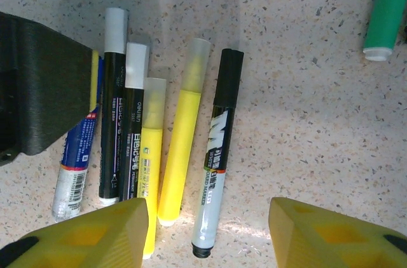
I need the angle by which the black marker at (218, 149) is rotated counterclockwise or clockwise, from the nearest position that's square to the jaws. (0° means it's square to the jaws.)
9° clockwise.
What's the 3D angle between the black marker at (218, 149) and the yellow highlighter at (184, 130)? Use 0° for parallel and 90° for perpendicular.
4°.
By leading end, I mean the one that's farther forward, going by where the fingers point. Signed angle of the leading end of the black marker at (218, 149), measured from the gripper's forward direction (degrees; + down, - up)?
-69
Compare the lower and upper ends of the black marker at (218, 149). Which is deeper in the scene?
Lower.
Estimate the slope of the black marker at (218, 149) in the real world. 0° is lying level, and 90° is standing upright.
1°.
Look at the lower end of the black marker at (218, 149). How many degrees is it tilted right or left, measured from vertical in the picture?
8° left.
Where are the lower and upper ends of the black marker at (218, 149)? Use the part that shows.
(202, 258) and (232, 49)
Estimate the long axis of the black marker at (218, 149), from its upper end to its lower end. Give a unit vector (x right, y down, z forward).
x=-0.14, y=0.98, z=0.15
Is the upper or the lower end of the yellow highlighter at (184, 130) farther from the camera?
Lower.
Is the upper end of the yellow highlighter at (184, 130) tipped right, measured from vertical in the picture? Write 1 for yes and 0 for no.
1
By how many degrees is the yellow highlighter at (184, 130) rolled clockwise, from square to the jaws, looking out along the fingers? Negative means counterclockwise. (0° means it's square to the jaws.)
13
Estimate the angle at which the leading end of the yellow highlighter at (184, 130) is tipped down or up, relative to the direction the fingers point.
70° up.
